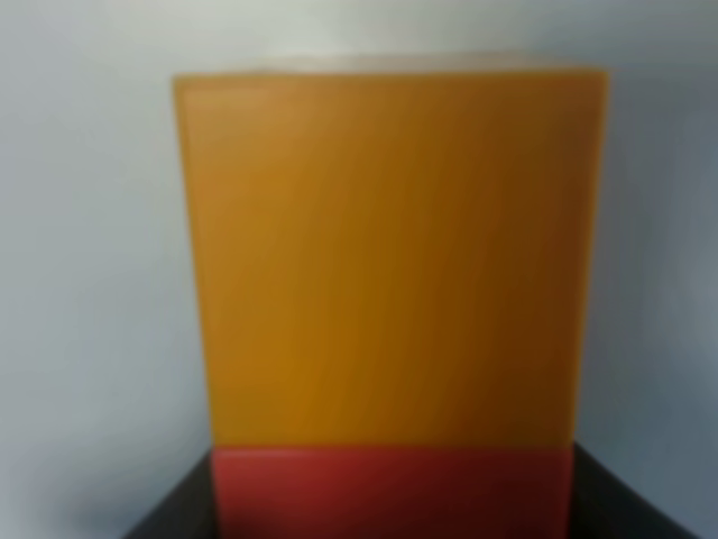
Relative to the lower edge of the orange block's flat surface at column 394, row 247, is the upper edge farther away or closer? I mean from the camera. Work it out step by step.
Normal (right, down, forward): (-0.02, 0.32, -0.95)
Result: closer

